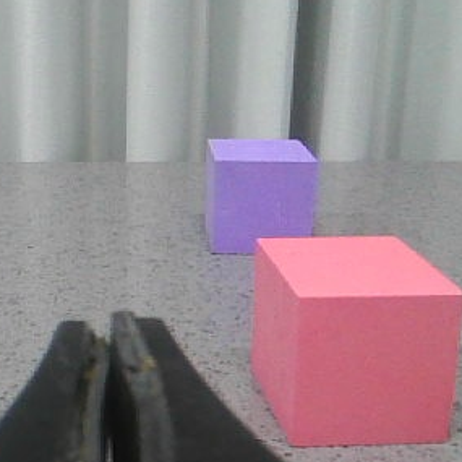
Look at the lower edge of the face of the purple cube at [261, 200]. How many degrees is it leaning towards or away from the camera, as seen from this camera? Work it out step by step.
Normal (right, down, forward): x=0.11, y=0.34, z=-0.93
Result: Away by 18°.
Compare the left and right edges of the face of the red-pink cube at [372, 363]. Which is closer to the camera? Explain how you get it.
Normal (right, down, forward): x=0.18, y=0.34, z=-0.92
Result: Left.
